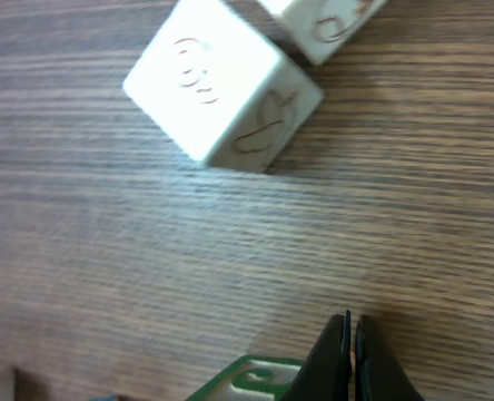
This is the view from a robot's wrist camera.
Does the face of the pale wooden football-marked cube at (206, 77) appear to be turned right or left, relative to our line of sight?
left

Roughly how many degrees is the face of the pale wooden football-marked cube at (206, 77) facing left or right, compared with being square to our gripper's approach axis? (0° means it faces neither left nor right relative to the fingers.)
13° left

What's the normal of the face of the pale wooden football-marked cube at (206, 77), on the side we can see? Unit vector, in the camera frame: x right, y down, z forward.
[-0.47, -0.02, -0.88]

